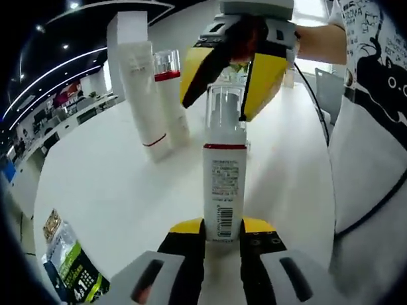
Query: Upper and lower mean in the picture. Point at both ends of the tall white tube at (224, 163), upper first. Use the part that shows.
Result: (222, 84) and (225, 241)
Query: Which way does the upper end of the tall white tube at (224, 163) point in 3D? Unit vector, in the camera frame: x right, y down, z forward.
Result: (-0.05, -0.98, -0.19)
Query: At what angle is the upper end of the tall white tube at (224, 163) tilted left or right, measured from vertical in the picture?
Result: Left by 1°
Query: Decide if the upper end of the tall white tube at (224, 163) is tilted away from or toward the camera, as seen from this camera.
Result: Toward the camera
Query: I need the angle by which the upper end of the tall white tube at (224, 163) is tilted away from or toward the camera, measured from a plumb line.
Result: Away from the camera by 24°
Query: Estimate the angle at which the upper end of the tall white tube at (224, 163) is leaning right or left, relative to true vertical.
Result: Right by 1°
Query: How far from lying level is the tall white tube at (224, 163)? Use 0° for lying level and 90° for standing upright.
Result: 66°
